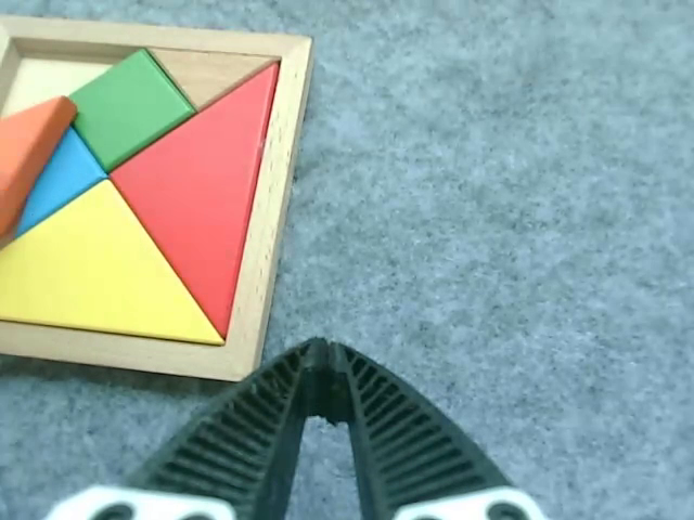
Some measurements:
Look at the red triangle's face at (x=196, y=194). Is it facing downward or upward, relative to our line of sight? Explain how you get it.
Normal (right, down, forward): [-0.04, -0.28, -0.96]
Result: upward

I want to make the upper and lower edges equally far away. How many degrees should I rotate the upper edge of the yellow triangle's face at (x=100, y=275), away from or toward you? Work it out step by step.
Normal (right, down, forward): [-0.05, -0.27, -0.96]
Result: turn it toward me by 16 degrees

